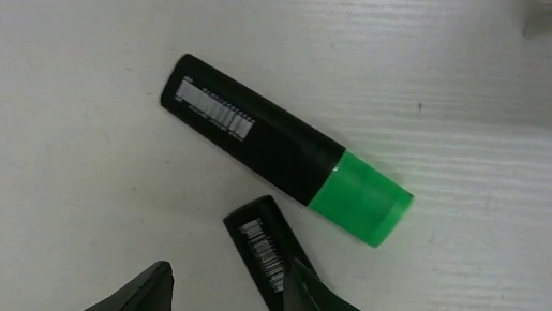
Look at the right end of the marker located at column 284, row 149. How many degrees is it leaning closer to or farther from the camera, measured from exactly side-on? closer by 5°
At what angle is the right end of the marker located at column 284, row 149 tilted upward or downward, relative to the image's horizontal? down by 34°
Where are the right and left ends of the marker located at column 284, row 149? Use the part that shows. column 395, row 225 and column 172, row 72
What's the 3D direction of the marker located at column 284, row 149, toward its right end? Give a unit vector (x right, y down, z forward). [0.82, 0.56, -0.09]
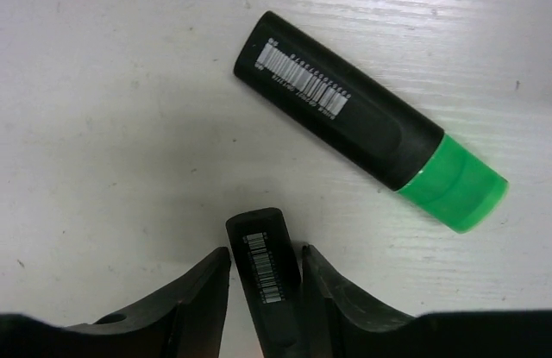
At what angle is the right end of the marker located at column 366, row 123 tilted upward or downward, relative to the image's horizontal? down by 35°
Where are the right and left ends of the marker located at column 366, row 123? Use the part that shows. column 490, row 211 and column 247, row 40
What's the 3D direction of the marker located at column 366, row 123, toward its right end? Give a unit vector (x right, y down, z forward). [0.83, 0.55, 0.04]
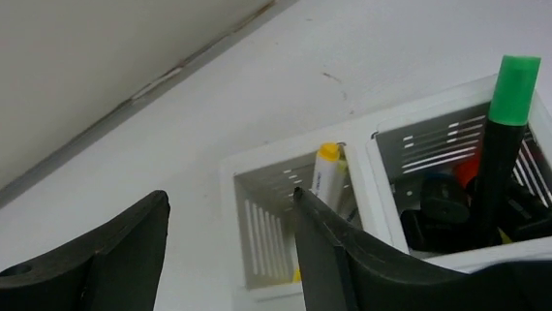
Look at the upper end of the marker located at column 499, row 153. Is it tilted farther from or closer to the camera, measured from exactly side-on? closer
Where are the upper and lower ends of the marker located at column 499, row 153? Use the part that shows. column 522, row 56 and column 477, row 246
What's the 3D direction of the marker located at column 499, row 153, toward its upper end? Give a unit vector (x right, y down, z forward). [0.03, -0.94, -0.35]
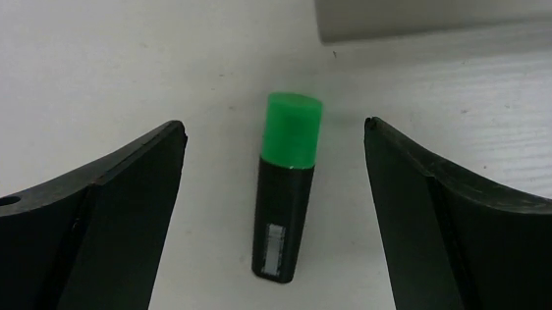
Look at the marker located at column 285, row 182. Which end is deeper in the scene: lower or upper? lower
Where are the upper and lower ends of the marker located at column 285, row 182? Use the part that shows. column 297, row 94 and column 271, row 281
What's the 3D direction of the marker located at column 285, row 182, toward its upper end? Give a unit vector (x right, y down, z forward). [0.11, -0.86, -0.49]
